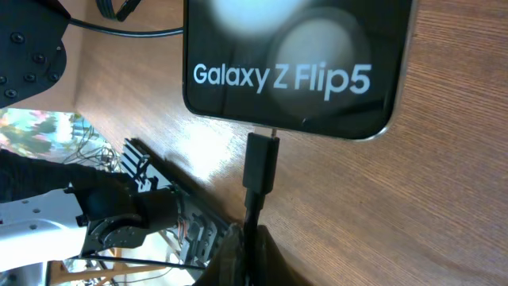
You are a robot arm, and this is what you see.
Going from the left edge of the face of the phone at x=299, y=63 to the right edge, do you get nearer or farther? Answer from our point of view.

nearer

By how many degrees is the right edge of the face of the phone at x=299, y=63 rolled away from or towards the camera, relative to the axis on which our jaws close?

towards by 29 deg

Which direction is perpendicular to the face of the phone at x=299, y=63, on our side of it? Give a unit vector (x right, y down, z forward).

[-0.49, 0.14, -0.86]

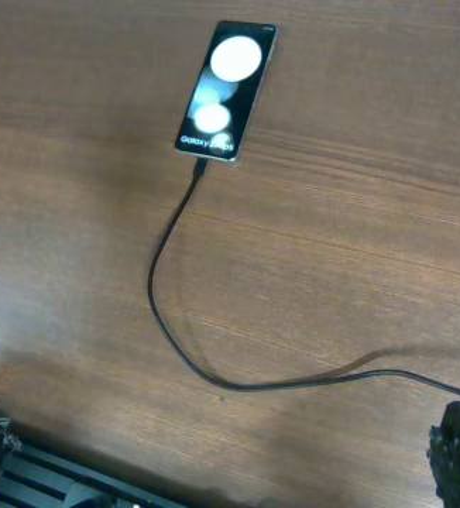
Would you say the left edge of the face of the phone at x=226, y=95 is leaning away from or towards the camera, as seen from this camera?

away

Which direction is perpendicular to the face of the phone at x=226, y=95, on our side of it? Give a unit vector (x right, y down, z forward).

[-0.21, -0.26, -0.94]

